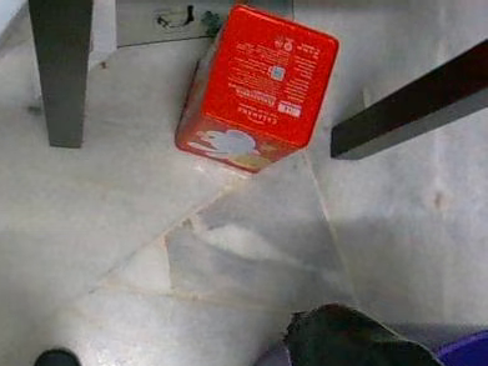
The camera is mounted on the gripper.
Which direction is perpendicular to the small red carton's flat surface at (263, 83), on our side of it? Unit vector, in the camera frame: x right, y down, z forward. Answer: x=0.30, y=-0.09, z=-0.95
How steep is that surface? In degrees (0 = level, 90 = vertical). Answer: 5 degrees
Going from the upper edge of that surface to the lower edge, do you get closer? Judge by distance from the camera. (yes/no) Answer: yes
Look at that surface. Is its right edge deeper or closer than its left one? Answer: deeper
